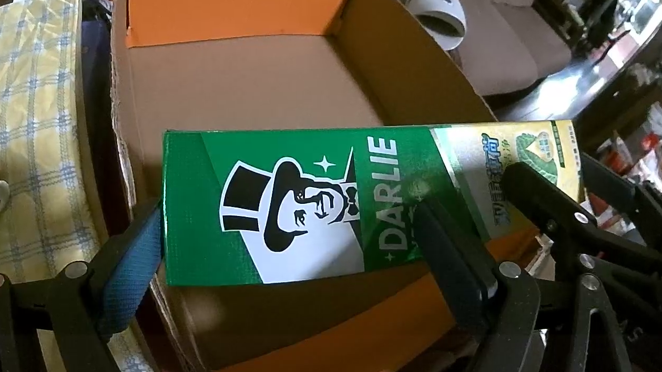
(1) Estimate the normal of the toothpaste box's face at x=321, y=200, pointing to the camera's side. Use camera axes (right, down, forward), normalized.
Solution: x=0.29, y=-0.16, z=-0.94
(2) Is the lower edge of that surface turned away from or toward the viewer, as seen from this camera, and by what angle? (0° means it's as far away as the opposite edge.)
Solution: toward the viewer by 7 degrees
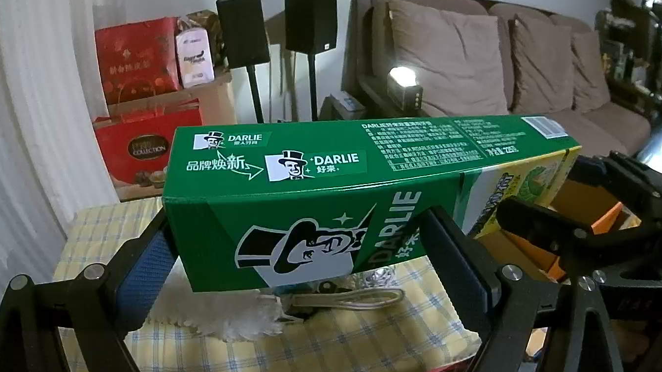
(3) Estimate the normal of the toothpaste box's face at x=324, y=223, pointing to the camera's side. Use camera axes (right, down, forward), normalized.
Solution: x=0.30, y=0.60, z=-0.74
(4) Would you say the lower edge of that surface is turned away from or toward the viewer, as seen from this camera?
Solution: away from the viewer
